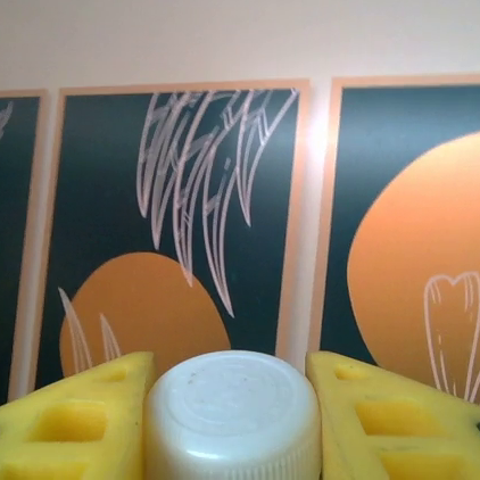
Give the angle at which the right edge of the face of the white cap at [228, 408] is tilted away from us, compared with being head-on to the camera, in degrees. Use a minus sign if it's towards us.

-6

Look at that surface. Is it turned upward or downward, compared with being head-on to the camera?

Up

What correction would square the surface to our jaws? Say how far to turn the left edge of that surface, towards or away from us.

Turn it towards us by 3 degrees

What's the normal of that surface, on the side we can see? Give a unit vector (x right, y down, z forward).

(-0.07, -0.89, -0.45)

